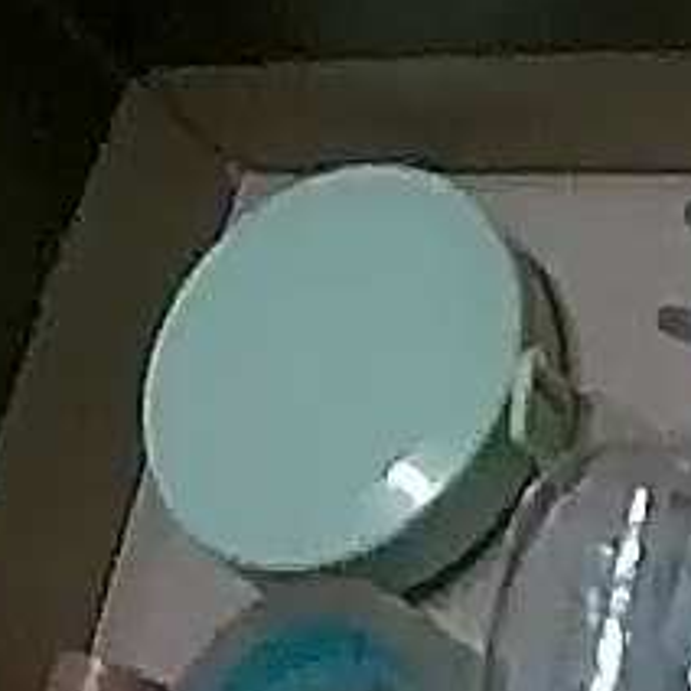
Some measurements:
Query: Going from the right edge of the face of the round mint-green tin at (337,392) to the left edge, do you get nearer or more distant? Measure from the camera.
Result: More distant
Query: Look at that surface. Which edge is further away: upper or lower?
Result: Upper
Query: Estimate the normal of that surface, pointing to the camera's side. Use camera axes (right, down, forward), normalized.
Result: [-0.49, -0.42, -0.76]
